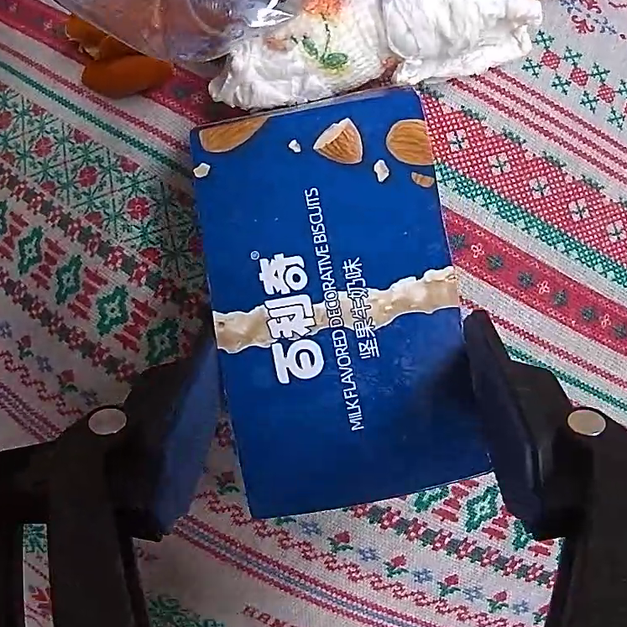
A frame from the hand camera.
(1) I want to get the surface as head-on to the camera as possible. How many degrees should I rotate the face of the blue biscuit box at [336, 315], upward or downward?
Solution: turn it upward by 1 degree
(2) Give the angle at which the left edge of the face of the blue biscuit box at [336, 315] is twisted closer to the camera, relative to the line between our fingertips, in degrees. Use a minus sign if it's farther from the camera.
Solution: 2
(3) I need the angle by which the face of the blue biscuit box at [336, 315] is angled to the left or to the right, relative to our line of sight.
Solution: 0 degrees
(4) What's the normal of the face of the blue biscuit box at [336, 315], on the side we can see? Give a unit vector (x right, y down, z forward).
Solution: [-0.04, 0.01, -1.00]
